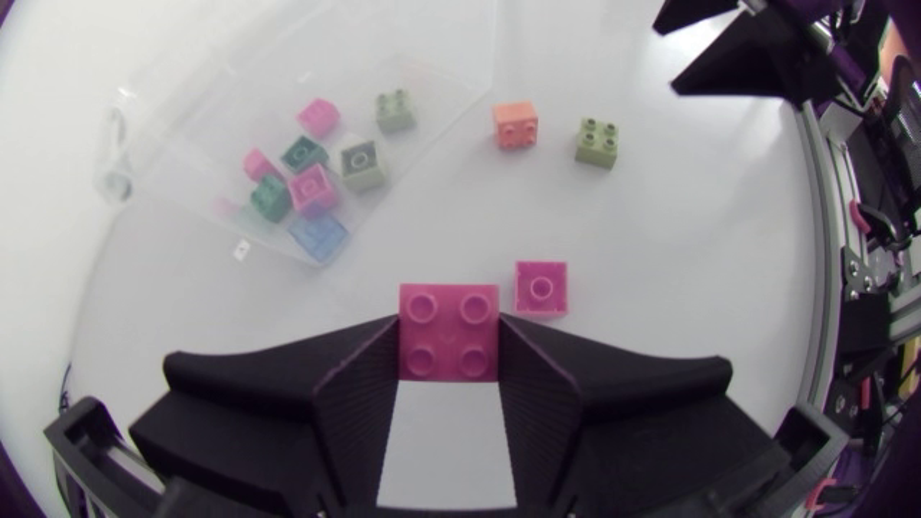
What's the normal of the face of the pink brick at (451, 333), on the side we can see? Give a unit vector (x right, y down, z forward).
[0.01, -0.16, -0.99]
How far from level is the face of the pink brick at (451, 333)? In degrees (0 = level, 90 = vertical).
13 degrees
